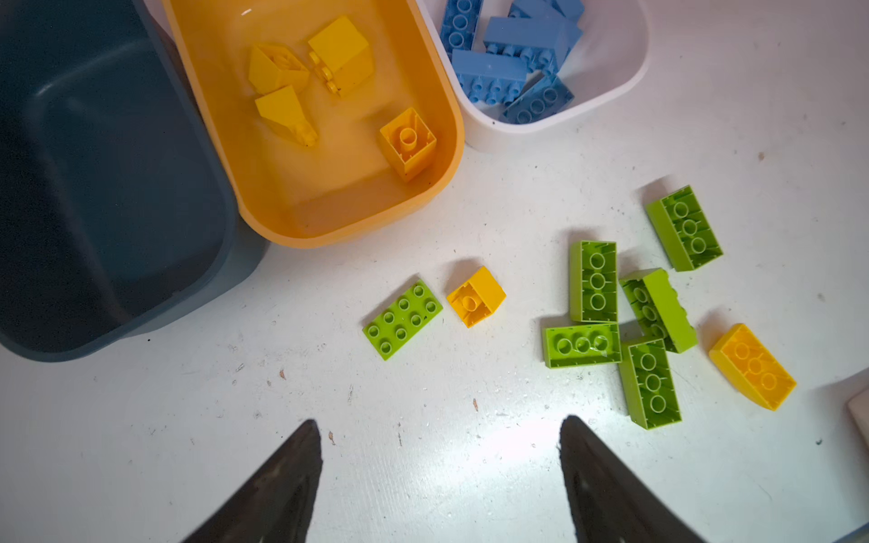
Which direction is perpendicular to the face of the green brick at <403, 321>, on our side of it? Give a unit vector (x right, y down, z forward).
x=0.05, y=-0.08, z=-1.00
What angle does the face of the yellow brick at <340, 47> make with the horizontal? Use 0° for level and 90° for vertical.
1°.
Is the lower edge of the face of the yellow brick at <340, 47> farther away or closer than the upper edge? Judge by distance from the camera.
Closer.
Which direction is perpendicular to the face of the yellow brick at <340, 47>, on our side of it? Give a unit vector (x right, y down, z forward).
x=0.06, y=-0.08, z=-1.00
